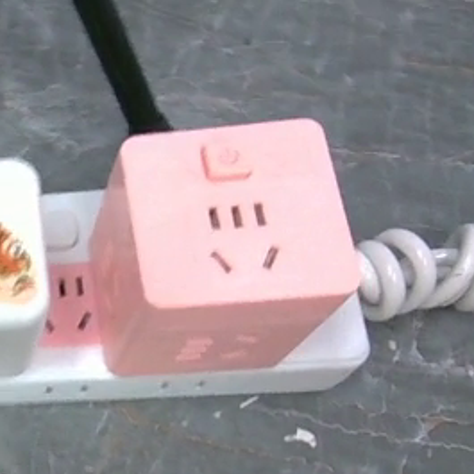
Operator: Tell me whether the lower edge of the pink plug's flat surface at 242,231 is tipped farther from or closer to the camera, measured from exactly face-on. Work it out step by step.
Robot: Normal (right, down, forward): (0.28, -0.48, -0.83)
Result: Closer to the camera.
